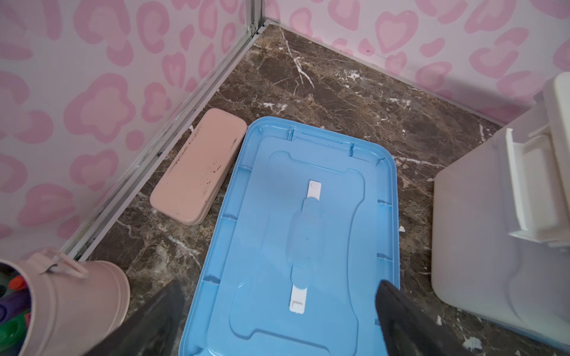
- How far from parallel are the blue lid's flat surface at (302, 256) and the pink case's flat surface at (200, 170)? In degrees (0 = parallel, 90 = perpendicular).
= 3°.
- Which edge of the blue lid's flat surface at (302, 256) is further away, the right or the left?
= The right edge.
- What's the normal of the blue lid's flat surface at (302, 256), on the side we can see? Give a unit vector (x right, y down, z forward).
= [0.13, -0.39, -0.91]
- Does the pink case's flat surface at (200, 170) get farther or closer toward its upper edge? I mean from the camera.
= Farther.
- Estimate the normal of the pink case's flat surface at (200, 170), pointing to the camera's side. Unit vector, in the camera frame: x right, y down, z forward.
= [0.16, -0.37, -0.92]
